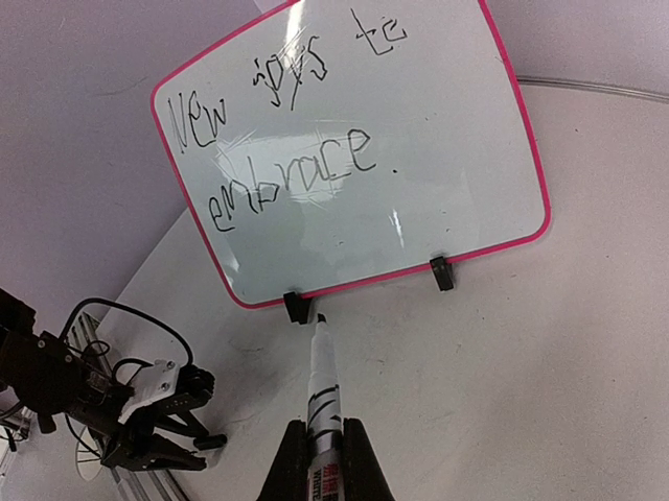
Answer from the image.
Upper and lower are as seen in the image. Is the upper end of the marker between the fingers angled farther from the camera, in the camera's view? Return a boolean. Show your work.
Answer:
Ends: upper x=323, y=314; lower x=326, y=500
Axis, lower to upper (right, down, forward): x=-0.03, y=-0.35, z=0.94
Result: True
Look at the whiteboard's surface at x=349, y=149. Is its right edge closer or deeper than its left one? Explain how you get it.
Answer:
Normal (right, down, forward): x=-0.27, y=0.37, z=-0.89
Result: Closer.
